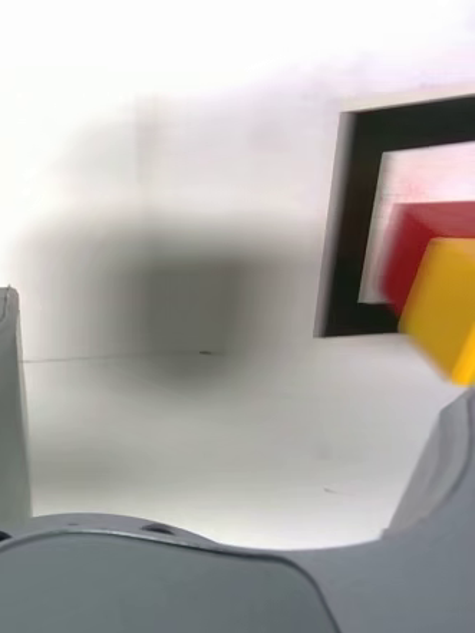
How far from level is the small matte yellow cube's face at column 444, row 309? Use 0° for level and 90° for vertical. 89 deg
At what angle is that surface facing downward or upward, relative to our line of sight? up by 1 deg
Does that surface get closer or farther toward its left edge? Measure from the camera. farther
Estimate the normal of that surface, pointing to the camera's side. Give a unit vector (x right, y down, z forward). [-0.98, 0.00, -0.18]
